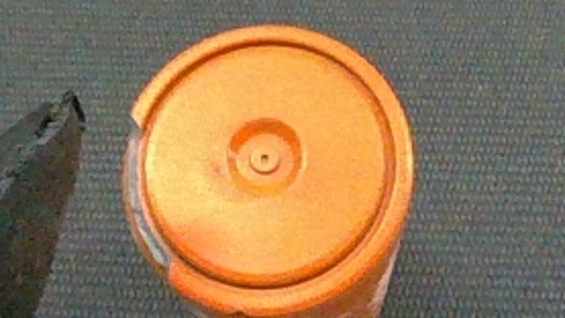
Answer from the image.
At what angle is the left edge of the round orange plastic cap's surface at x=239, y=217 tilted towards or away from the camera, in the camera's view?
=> away by 5°
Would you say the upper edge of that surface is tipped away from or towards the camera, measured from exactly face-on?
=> away
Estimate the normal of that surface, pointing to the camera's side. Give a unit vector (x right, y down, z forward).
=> (-0.04, -0.34, -0.94)
